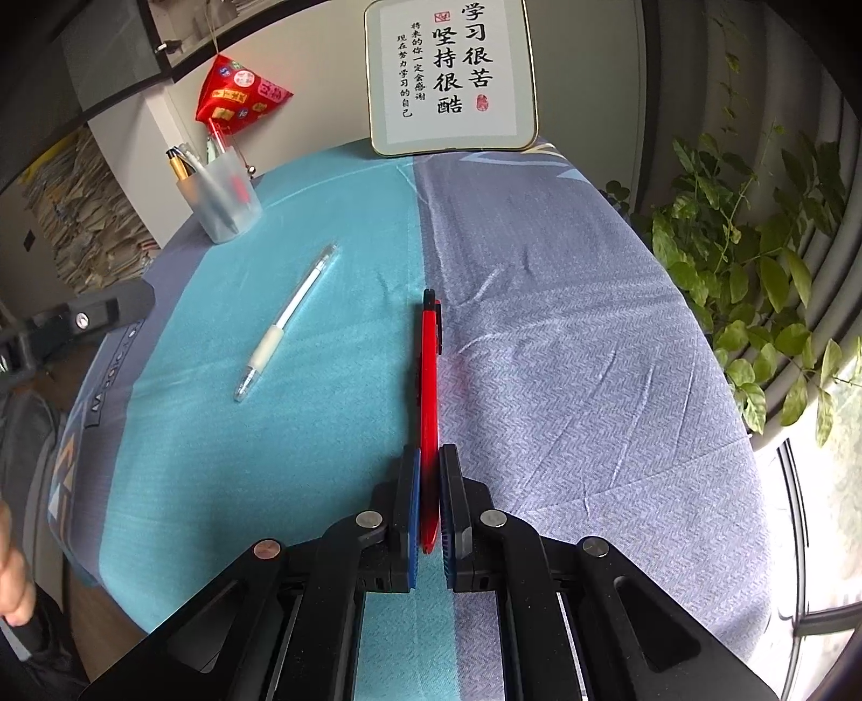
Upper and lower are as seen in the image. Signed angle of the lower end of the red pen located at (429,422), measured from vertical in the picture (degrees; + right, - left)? 0
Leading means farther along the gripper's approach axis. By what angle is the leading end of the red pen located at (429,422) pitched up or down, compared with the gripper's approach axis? 38° up
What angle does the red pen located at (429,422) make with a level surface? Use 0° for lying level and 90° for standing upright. 2°
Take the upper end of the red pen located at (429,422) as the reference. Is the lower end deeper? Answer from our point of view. nope
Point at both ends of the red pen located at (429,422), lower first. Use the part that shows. (428,554) and (430,289)
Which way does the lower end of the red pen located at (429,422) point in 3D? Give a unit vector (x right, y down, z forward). (0.00, 0.77, -0.64)
